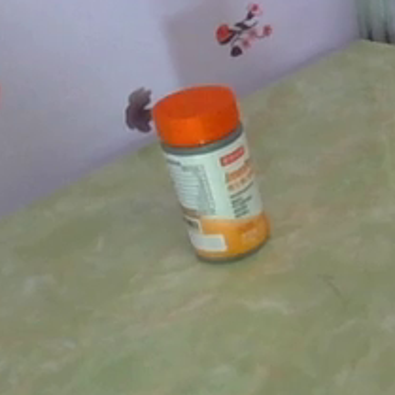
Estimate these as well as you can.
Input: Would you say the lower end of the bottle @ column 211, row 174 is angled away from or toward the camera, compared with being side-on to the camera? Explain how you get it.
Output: Ends: lower column 237, row 258; upper column 186, row 88
Axis, upper to lower (right, down, forward): [0.27, 0.87, 0.41]
Result: Away from the camera.
